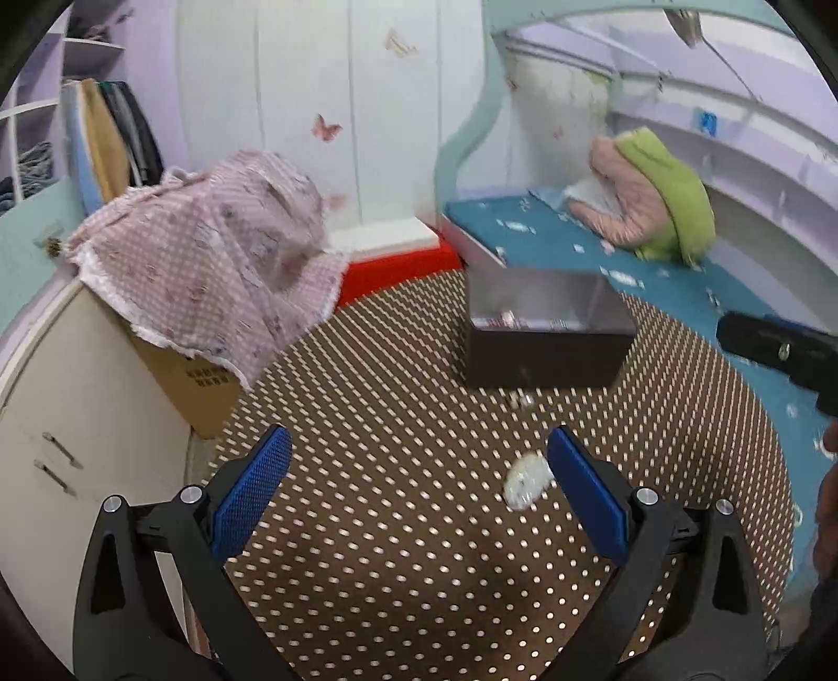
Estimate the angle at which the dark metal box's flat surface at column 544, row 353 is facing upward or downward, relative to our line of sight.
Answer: 44° downward.
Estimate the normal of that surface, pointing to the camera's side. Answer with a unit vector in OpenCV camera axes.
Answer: (-0.08, 0.65, -0.76)
